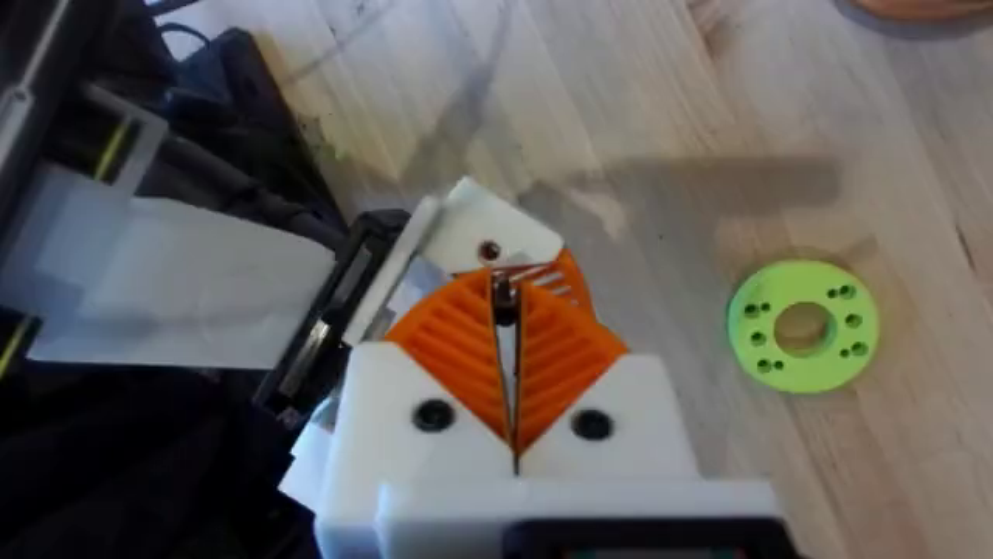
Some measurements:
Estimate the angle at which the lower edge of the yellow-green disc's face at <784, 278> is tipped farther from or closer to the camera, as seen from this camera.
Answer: farther by 10°
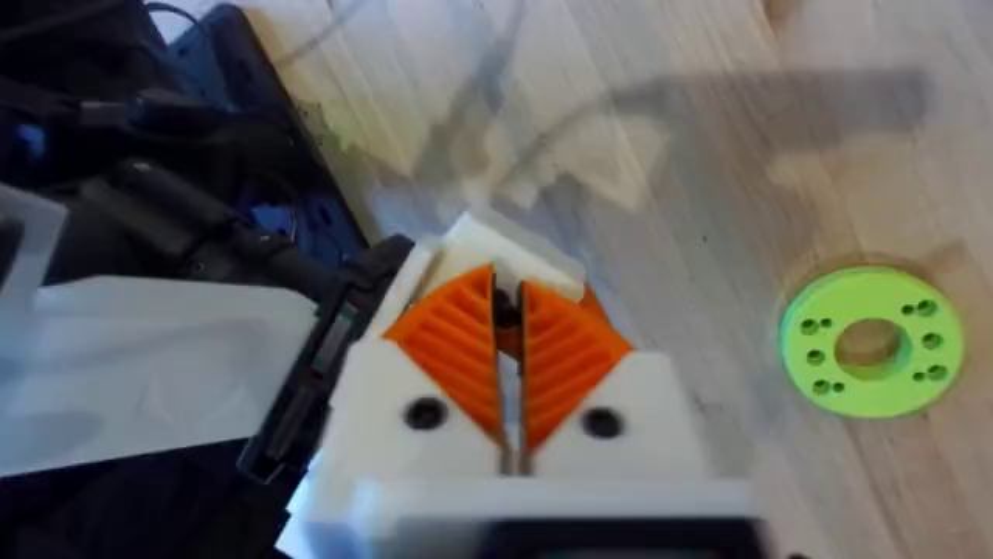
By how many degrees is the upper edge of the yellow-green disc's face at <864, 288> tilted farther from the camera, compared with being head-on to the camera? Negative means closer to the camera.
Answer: -17
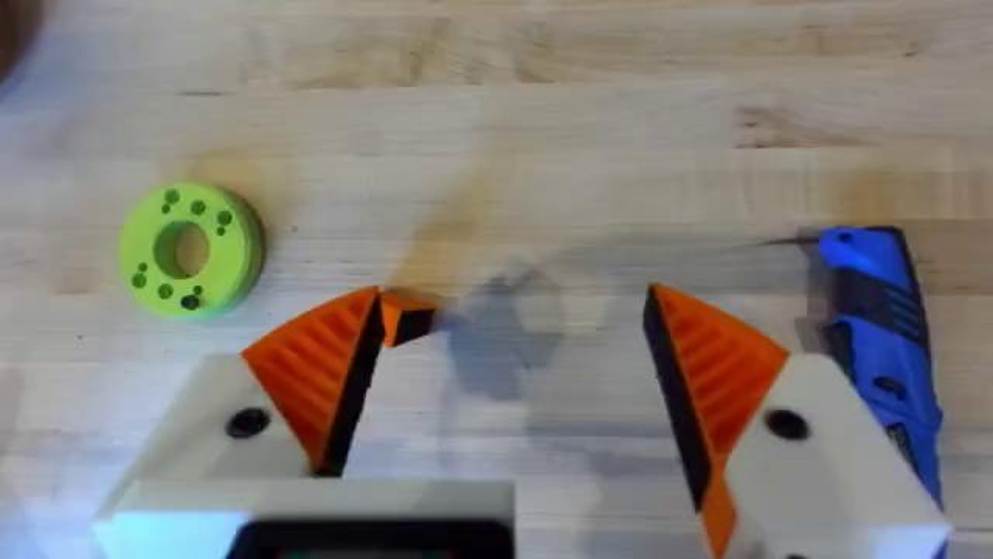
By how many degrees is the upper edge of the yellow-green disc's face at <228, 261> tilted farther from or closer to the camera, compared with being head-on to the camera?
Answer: farther by 4°
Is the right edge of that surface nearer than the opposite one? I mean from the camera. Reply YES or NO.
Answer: YES
